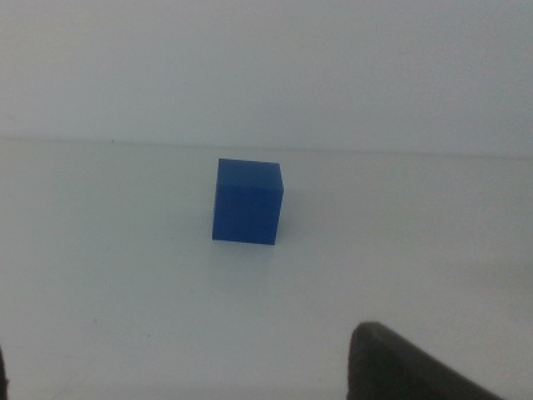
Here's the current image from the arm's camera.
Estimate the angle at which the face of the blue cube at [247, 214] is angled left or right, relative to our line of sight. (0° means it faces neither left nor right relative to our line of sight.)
0 degrees.
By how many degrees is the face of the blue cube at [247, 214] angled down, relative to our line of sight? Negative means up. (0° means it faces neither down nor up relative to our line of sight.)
36
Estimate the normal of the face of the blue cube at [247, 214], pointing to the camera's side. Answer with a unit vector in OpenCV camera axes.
(0.03, 0.57, -0.82)
